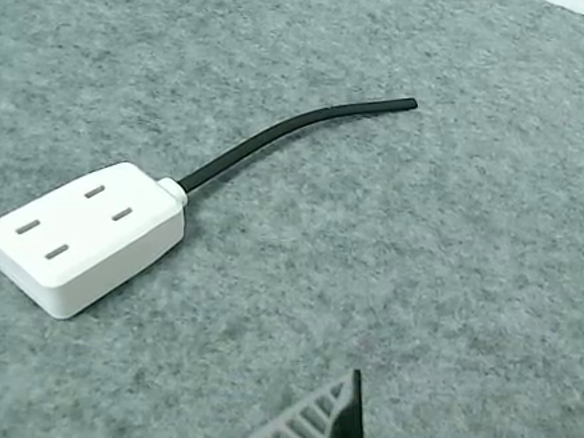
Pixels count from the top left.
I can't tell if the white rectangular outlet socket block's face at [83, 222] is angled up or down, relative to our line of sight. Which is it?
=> up
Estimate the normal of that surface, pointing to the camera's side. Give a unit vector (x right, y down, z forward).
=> (0.13, -0.64, -0.76)
